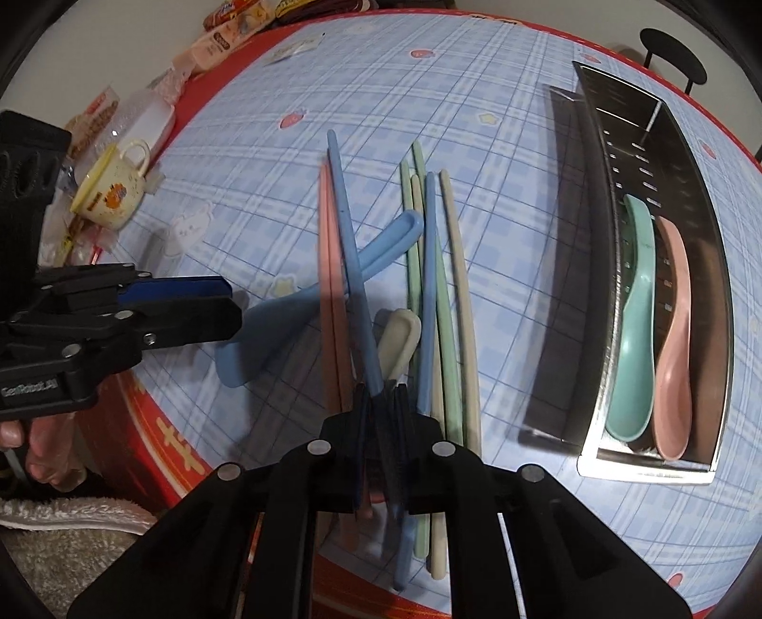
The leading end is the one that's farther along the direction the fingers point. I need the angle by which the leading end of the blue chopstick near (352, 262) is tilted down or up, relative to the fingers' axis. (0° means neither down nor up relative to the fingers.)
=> 54° up
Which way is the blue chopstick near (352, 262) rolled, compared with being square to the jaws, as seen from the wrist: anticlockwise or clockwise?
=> anticlockwise
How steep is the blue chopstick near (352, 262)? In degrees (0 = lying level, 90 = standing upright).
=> 3°
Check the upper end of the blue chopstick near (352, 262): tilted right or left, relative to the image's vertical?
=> left
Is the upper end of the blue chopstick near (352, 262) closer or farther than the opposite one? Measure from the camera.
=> farther
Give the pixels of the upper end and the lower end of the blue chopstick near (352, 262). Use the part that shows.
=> (330, 130) and (376, 396)
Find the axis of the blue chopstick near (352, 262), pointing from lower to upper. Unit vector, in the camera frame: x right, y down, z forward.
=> (-0.19, -0.91, 0.37)
